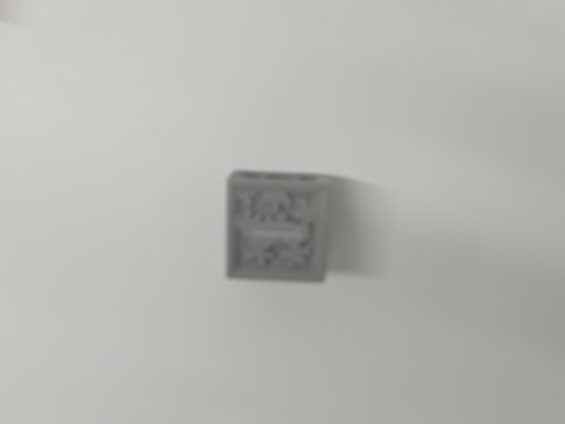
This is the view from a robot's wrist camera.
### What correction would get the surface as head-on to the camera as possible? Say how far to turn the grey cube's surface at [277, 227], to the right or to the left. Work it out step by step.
Normal (right, down, forward): x=-0.01, y=0.14, z=-0.99
Result: Turn it 1° right.

